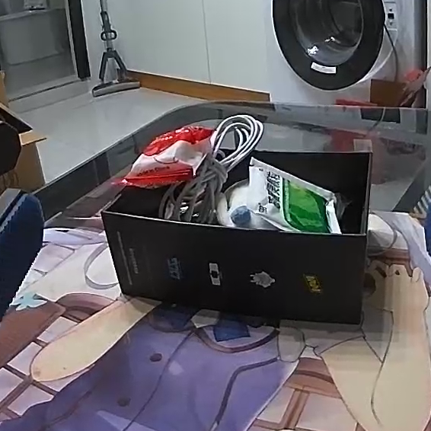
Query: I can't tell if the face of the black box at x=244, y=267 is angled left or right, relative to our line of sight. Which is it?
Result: Left
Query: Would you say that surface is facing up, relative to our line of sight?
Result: No
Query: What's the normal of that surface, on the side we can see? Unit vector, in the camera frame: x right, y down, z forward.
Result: (-0.32, 0.51, -0.80)
